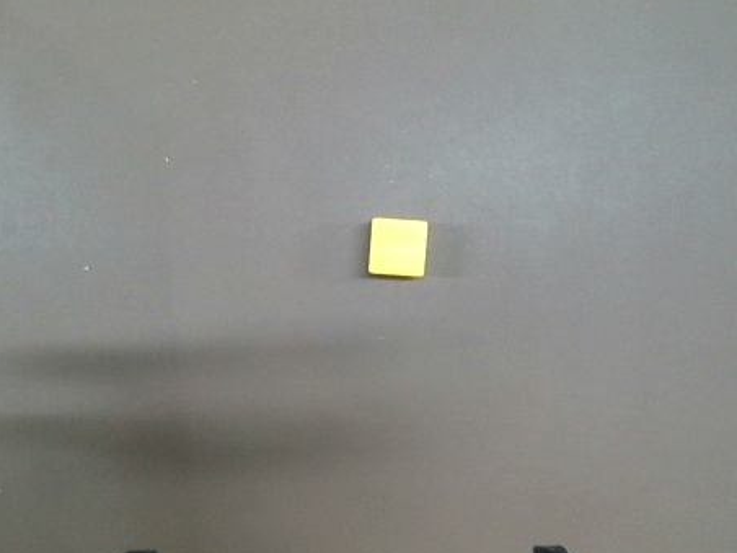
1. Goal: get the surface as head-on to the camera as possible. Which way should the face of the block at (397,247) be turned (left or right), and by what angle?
turn it right by 2 deg
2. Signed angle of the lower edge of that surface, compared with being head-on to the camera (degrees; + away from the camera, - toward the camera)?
-2
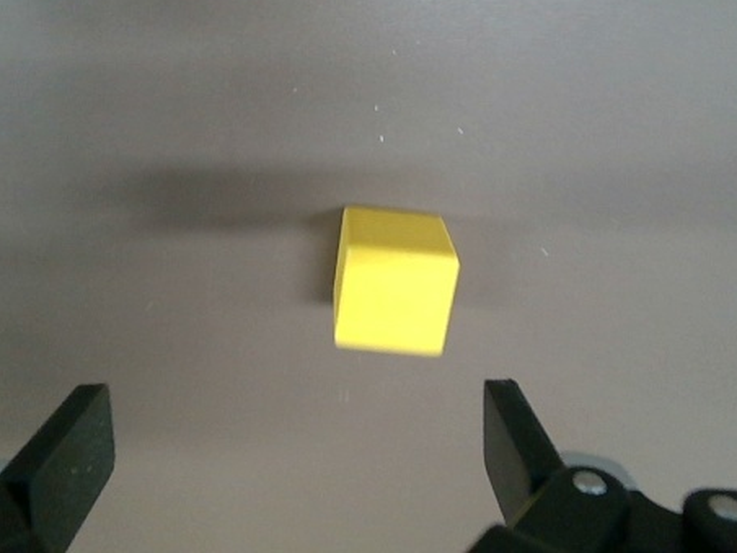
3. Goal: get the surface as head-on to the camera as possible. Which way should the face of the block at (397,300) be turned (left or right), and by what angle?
turn it left by 3 deg
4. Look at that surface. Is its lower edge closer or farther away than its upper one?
farther away
